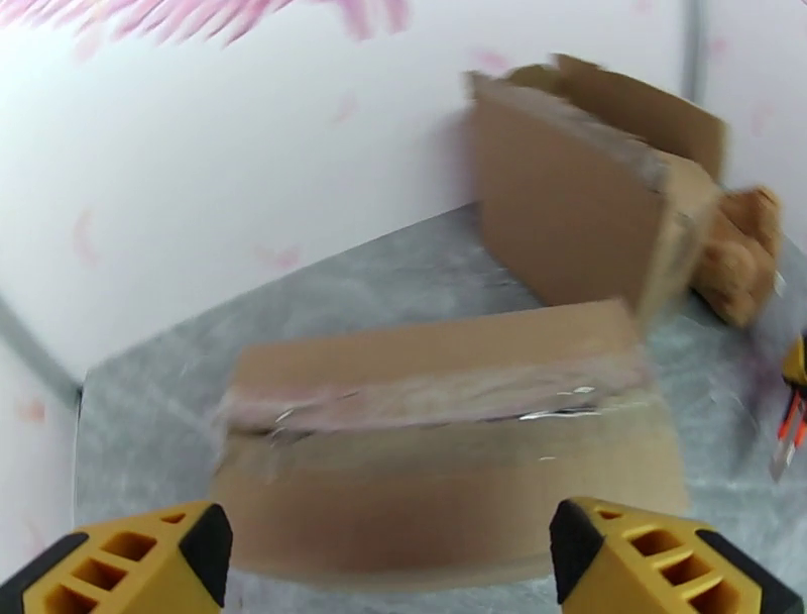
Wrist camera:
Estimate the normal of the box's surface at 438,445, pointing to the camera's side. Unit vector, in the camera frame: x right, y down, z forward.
[-0.15, -0.66, -0.74]
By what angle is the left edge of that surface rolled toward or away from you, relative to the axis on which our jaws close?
10° away
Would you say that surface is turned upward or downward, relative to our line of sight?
Up
